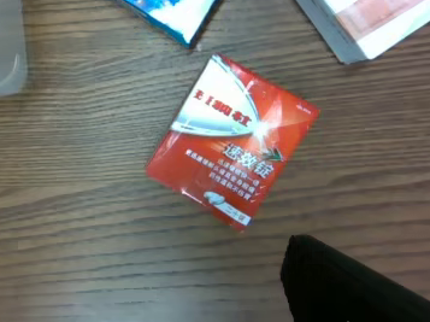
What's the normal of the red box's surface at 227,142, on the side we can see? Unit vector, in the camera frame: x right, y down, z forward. [0.04, 0.13, -0.99]
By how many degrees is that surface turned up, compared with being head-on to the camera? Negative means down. -5
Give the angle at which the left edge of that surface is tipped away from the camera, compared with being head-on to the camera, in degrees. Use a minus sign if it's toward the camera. -4
